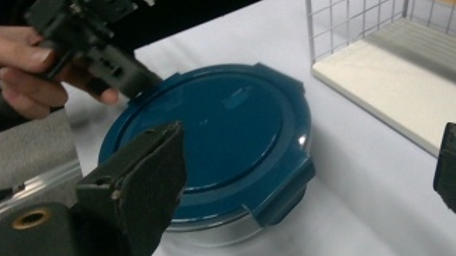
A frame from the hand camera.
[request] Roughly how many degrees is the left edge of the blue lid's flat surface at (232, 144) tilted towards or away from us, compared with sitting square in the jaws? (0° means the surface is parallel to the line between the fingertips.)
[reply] 8° away
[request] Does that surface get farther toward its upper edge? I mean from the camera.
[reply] yes
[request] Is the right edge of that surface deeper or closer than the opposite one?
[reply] closer
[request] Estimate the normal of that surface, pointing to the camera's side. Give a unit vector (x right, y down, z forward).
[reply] x=-0.26, y=-0.67, z=-0.70
